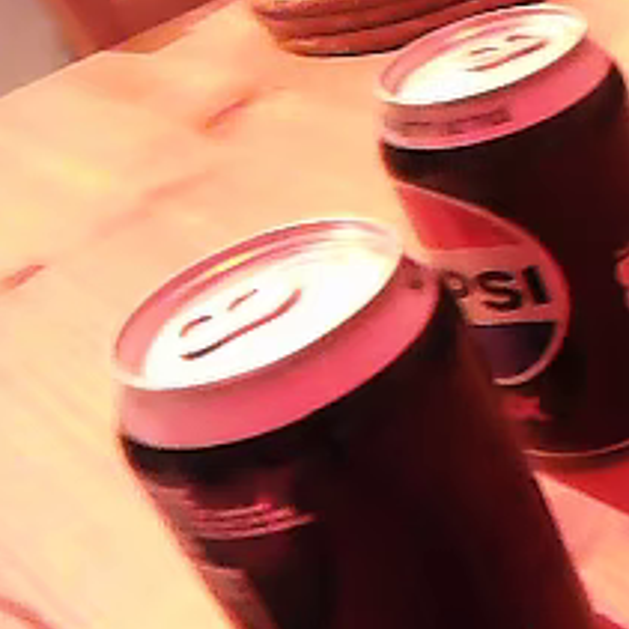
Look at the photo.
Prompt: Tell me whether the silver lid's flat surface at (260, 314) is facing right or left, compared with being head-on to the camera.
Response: Left.

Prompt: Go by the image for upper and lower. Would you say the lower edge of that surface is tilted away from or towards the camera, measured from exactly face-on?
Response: Towards.

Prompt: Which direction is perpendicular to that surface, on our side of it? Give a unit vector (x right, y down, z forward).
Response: [-0.39, -0.81, -0.45]

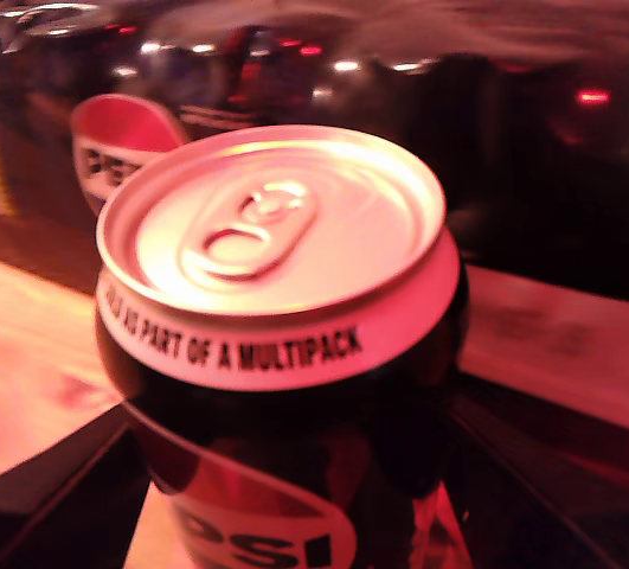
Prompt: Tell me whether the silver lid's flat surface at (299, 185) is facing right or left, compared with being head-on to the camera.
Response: Left.

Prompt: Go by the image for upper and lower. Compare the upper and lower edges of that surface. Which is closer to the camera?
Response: Lower.

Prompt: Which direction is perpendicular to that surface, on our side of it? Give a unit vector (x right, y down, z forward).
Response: [-0.08, -0.70, -0.71]

